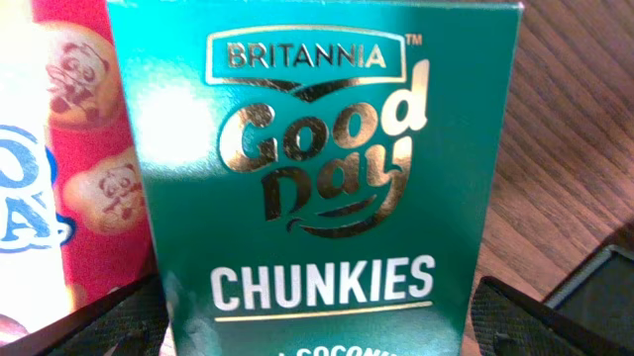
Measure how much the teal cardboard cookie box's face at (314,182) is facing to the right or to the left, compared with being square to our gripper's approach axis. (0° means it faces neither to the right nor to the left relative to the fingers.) 6 deg right
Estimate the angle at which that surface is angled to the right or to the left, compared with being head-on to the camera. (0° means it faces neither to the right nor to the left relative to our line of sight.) 5 deg right
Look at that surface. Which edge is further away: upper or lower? Lower
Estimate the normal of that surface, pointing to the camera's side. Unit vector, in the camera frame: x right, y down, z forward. [0.09, 0.30, -0.95]
